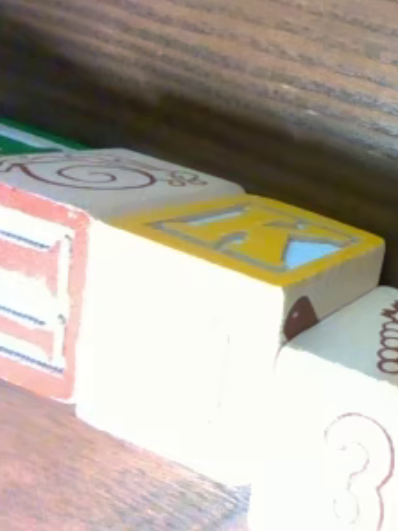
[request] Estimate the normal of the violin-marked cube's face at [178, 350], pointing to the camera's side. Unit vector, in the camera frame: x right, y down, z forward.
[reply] (-0.66, 0.24, -0.71)
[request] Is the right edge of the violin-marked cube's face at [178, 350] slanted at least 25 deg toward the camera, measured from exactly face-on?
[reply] Yes
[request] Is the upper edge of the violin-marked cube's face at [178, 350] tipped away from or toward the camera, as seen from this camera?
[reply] Toward
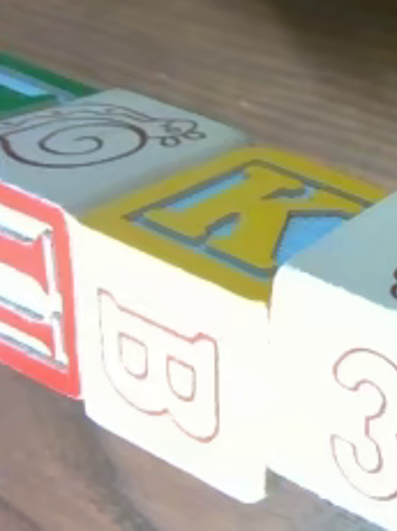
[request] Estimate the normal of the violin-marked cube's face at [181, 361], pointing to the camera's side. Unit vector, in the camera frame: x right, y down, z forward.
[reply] (-0.71, 0.37, -0.60)
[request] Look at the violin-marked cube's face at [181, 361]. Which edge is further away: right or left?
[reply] Left
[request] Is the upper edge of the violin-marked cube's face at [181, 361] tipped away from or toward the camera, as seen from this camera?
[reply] Toward
